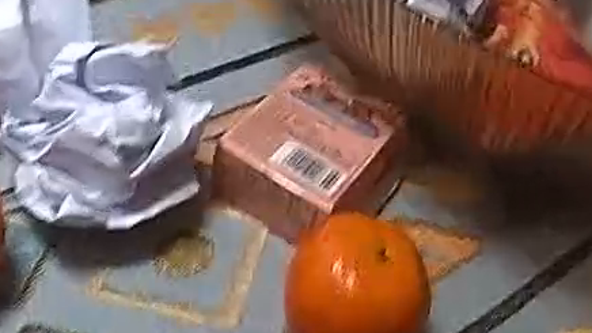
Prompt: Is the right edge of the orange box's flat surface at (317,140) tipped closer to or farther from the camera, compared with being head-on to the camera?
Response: Farther

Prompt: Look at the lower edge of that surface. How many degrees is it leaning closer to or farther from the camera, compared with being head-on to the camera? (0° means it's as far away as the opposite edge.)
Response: 50° closer

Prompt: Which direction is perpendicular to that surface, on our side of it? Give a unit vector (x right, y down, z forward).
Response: [0.20, -0.73, -0.65]

